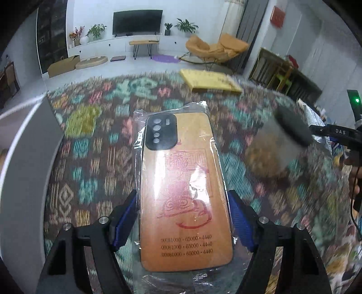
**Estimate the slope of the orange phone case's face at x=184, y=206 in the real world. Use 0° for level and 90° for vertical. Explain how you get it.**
Normal (right, down, forward): [-0.02, -0.60, -0.80]
Up: [0.16, -0.61, -0.77]
Result: 11 degrees.

